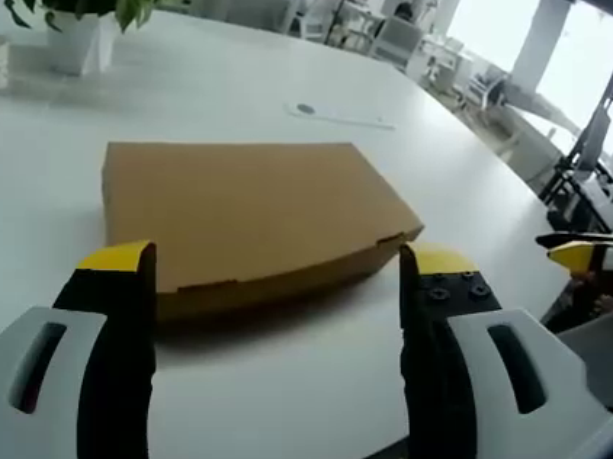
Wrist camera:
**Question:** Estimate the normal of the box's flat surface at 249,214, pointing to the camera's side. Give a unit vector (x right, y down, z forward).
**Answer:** x=0.36, y=-0.61, z=-0.71

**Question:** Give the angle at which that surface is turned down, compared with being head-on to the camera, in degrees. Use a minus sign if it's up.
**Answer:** -41

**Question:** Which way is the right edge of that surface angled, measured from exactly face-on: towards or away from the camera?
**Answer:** away

